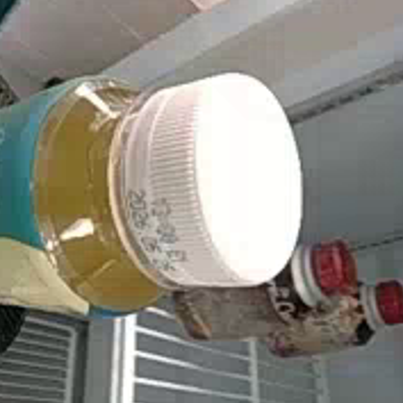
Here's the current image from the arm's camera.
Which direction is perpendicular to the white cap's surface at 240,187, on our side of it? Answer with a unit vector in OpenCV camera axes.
x=0.74, y=-0.11, z=-0.66
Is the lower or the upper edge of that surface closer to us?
The lower edge.
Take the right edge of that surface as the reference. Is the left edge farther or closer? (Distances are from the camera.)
Closer.
